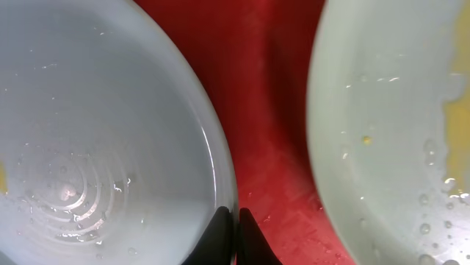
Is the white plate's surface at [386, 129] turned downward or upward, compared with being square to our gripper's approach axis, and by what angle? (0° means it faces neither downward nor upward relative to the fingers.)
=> 12 degrees upward
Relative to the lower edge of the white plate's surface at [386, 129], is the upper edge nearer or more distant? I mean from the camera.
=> nearer
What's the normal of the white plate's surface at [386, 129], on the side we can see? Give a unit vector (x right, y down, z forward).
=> x=-0.19, y=0.21, z=-0.96
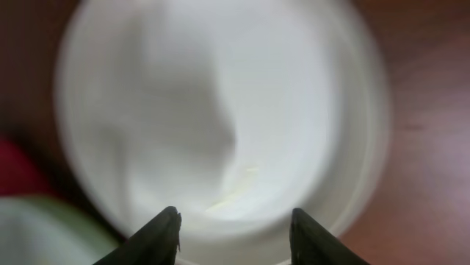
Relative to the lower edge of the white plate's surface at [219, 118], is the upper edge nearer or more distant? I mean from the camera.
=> nearer
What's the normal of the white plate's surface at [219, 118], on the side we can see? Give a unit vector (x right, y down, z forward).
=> x=-0.29, y=0.26, z=-0.92
